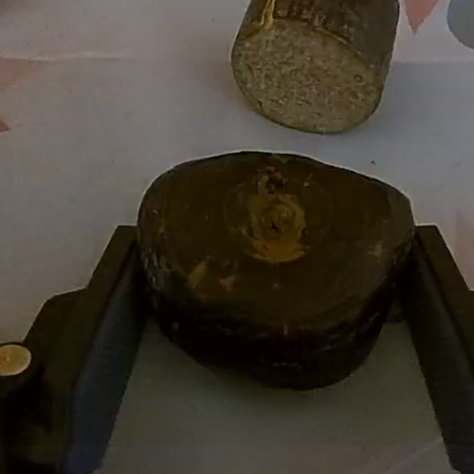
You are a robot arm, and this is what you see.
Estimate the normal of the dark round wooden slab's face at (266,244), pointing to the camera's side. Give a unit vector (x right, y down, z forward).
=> (-0.03, -0.54, -0.84)
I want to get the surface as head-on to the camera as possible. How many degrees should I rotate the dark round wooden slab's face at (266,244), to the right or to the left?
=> 0 degrees
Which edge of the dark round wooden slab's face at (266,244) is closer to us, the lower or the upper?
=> The lower edge
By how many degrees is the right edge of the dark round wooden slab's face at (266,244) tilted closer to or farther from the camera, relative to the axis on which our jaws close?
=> 1 degree farther from the camera
